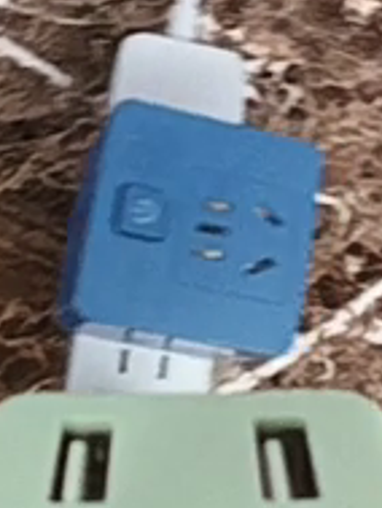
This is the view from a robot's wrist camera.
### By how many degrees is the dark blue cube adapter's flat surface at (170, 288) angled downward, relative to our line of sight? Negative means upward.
-5

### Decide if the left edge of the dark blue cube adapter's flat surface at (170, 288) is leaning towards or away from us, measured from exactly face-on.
Towards

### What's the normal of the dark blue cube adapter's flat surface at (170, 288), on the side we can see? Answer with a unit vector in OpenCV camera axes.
x=0.22, y=-0.13, z=-0.97

